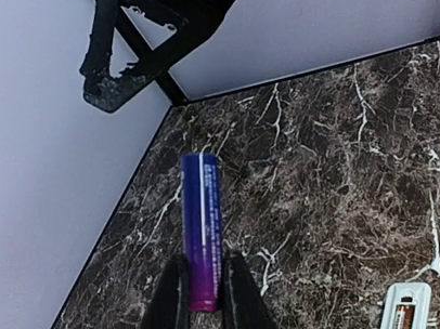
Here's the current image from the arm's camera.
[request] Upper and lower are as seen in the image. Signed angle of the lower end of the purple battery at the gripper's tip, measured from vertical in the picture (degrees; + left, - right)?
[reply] -2
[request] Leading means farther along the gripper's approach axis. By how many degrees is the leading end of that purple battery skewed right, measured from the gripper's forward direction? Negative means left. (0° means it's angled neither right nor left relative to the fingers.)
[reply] -1
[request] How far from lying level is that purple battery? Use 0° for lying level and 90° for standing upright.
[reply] 26 degrees
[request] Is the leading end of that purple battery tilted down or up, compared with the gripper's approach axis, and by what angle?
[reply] 35 degrees up
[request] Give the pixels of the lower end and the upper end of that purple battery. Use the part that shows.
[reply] (205, 311) and (200, 153)
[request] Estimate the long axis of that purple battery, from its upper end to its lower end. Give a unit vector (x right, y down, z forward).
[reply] x=0.05, y=0.96, z=-0.29
